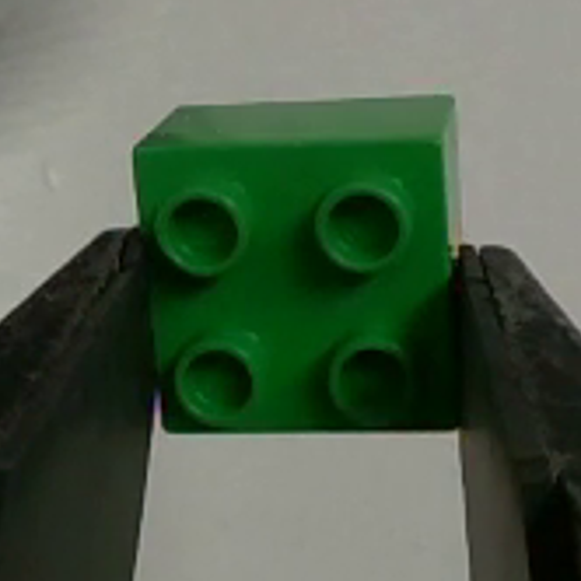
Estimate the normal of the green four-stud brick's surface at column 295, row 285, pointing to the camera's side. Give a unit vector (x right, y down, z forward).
(-0.11, 0.29, -0.95)
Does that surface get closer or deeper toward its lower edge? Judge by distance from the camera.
Deeper.
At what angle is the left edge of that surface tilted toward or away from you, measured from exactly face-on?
Away by 6°.
